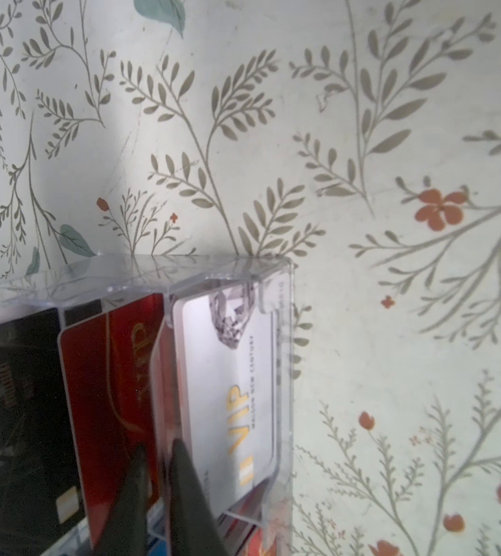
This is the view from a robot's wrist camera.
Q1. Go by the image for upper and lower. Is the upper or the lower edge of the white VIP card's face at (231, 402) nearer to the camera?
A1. The upper edge

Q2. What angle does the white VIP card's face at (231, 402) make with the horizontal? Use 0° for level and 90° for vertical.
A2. 59°

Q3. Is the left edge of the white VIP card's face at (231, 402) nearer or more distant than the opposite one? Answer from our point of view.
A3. Nearer

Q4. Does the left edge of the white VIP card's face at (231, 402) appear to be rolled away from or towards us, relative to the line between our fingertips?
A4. Towards us

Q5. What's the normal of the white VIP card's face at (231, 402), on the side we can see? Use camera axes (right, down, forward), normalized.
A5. x=0.70, y=0.18, z=-0.69

